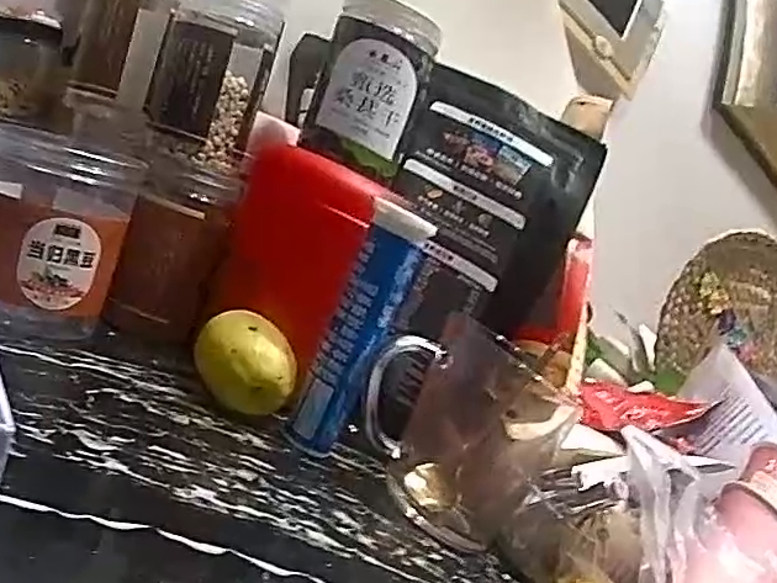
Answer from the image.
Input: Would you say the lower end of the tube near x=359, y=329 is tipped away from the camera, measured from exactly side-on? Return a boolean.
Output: true
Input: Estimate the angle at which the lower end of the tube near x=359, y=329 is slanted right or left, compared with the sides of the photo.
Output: left by 24 degrees
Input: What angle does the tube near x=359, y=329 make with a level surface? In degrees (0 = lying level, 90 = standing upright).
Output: 89 degrees
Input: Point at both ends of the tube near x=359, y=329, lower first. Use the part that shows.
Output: x=303, y=447 and x=409, y=211
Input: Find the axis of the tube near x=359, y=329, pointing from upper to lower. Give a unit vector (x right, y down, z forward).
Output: x=-0.45, y=0.89, z=0.07
